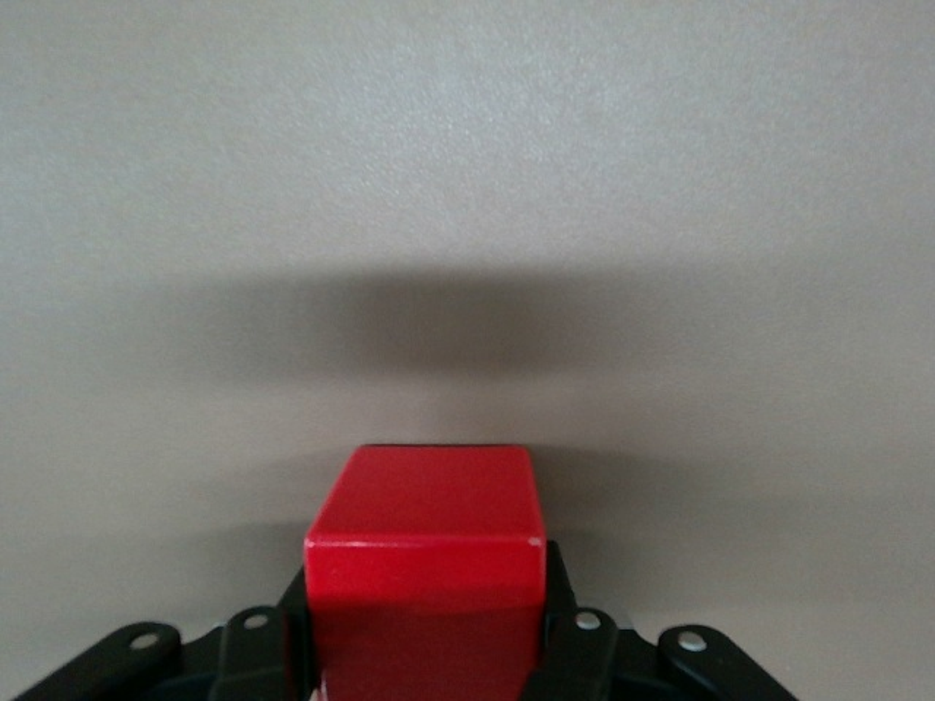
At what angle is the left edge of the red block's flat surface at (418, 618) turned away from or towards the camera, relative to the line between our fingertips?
0 degrees
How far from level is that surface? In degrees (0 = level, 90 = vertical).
1 degree
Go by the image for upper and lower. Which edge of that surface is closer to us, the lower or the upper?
upper
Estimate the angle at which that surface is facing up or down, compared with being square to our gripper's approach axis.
down by 8 degrees
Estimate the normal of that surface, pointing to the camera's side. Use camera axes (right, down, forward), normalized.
(-0.01, 0.22, -0.98)
